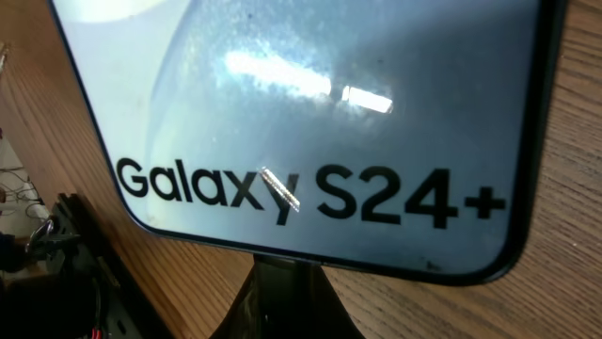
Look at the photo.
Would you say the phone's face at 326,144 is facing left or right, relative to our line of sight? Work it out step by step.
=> Normal (right, down, forward): [-0.31, 0.32, -0.90]
Result: Left.
